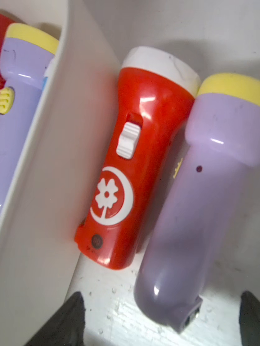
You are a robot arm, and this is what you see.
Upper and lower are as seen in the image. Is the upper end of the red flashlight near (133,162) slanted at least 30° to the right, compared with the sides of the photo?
nope
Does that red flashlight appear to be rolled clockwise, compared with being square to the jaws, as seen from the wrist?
yep
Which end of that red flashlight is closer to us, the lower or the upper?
upper
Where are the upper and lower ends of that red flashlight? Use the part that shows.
(166,52) and (101,266)
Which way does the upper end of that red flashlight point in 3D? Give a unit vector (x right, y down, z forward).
x=0.30, y=-0.94, z=-0.16
